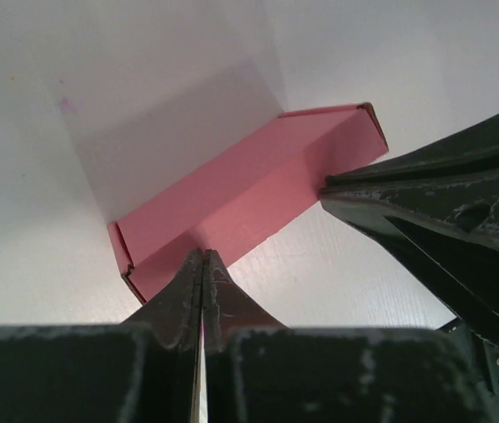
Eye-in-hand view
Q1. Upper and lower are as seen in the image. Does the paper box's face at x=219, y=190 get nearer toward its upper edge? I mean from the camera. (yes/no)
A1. no

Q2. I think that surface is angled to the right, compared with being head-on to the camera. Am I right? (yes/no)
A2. no

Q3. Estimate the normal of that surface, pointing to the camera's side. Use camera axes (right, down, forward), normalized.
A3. x=-0.45, y=-0.81, z=-0.38

